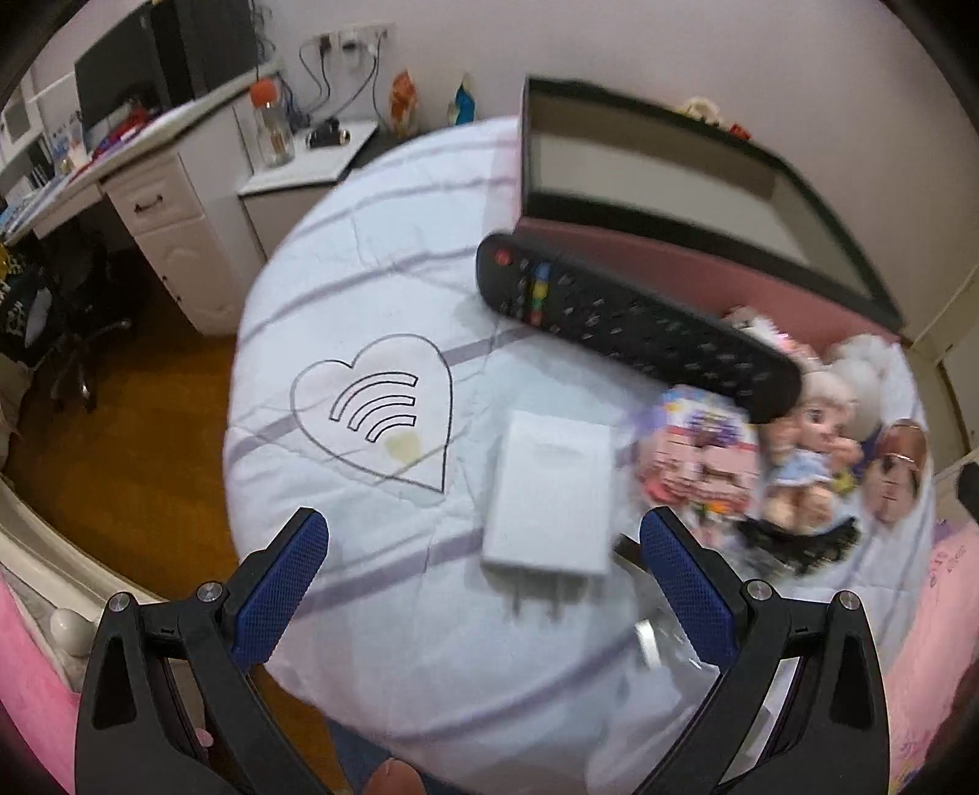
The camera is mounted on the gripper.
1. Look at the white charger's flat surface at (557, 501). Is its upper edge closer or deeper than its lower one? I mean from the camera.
Deeper
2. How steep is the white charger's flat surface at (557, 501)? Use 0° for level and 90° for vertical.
2 deg
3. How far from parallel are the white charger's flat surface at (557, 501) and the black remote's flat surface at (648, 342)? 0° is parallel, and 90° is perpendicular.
84 deg
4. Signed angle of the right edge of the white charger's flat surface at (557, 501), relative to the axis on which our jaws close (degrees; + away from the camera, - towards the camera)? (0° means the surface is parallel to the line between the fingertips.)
1
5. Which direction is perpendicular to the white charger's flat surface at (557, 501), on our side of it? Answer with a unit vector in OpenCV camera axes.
x=0.05, y=-0.50, z=-0.87
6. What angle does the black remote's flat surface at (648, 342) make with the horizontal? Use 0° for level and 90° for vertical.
83 deg
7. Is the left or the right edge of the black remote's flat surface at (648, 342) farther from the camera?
Left
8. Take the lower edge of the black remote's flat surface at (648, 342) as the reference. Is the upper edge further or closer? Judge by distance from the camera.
Closer
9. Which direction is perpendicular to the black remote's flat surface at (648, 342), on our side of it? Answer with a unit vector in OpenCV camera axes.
x=-0.45, y=0.71, z=-0.55
